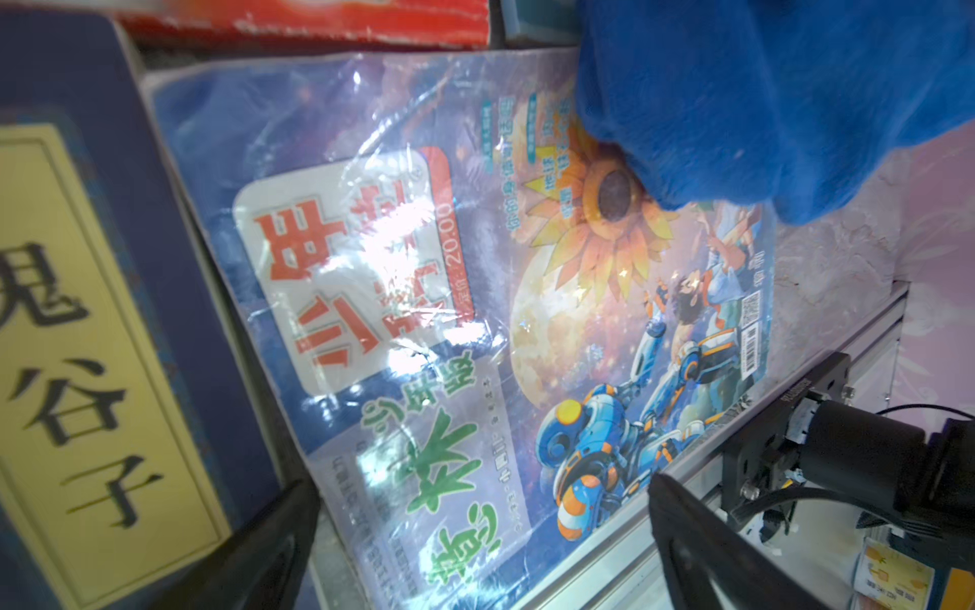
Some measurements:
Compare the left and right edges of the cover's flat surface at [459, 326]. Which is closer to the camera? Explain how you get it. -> Normal (right, down, forward): (0.50, 0.22, -0.84)
Result: Left
